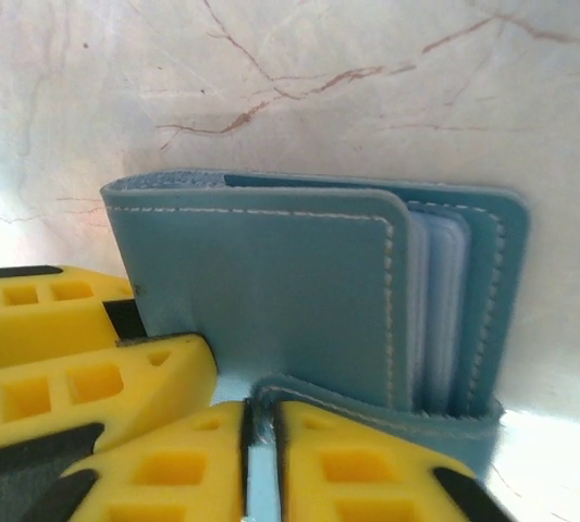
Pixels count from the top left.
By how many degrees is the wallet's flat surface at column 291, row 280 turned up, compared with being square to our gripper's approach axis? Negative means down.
-5
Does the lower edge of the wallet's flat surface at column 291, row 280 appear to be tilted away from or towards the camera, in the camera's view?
Away from the camera.
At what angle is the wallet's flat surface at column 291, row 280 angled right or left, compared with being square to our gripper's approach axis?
Left by 29 deg.
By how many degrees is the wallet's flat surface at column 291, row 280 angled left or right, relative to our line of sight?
Left by 29 deg.
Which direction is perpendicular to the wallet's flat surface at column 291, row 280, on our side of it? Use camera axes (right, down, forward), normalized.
[-0.43, 0.45, -0.78]
